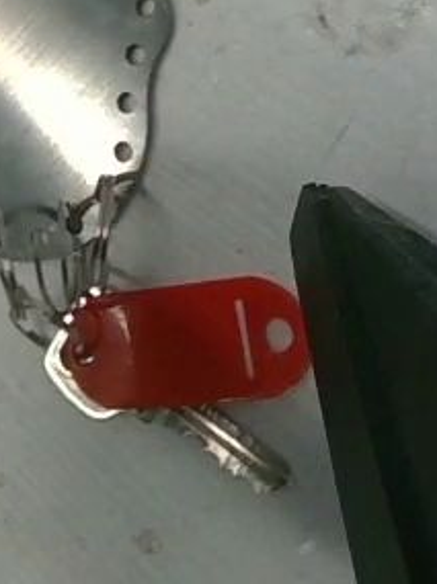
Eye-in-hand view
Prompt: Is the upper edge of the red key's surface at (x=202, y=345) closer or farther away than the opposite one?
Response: closer

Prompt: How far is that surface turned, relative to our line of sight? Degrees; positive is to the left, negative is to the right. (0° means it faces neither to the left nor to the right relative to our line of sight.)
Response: 18

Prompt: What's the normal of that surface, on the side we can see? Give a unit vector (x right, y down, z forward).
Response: [-0.29, 0.10, -0.95]

